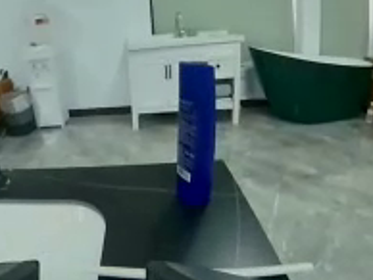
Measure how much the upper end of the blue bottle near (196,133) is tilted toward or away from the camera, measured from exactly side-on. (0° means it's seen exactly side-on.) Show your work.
Ends: upper (196,61); lower (193,205)
Axis, lower to upper (right, down, forward): (0.01, -0.92, -0.38)
Result: Toward by 23 degrees.
